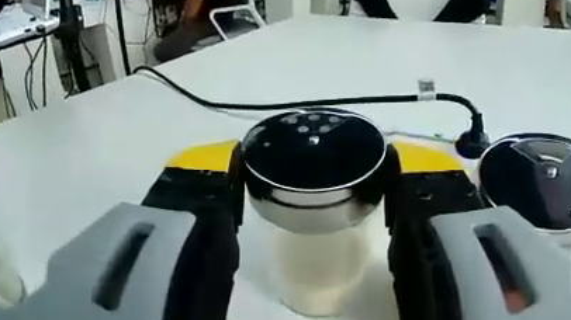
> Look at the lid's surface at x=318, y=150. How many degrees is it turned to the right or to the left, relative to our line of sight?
0 deg.
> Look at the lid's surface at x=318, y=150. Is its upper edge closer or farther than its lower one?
Farther.
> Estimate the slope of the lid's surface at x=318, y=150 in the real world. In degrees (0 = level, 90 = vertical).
10 deg.
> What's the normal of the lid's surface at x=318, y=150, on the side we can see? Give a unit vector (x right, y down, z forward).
(-0.07, -0.65, -0.75)
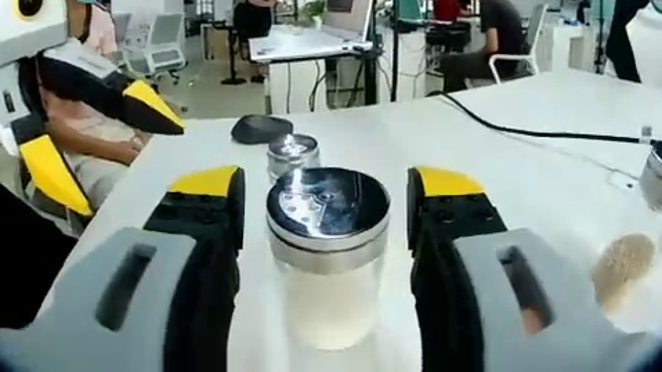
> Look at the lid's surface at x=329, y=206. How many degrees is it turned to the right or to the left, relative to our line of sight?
Left by 3 deg.
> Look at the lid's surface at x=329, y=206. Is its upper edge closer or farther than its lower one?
Farther.
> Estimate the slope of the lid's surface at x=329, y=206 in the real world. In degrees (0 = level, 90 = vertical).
3 deg.
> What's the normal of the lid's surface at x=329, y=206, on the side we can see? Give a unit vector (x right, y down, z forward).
(-0.03, -0.80, -0.60)
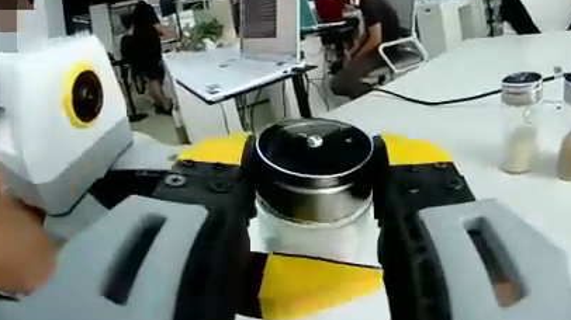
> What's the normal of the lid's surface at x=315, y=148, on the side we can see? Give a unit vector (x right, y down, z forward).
(0.02, -0.73, -0.68)
